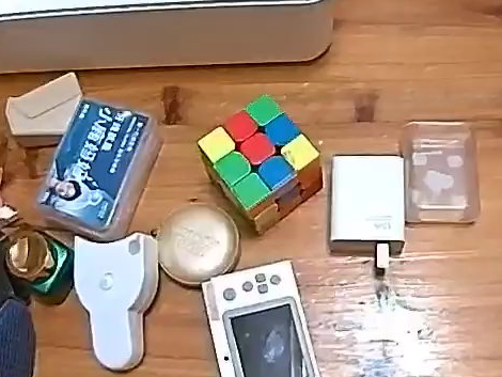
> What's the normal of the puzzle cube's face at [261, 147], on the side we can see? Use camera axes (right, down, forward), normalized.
x=-0.10, y=-0.34, z=-0.93
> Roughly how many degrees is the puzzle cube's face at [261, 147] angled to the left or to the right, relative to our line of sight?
To the left by 5°.
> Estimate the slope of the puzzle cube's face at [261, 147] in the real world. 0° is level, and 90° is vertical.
2°.
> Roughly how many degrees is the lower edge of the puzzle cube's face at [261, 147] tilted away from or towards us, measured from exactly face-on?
Towards us by 23°.
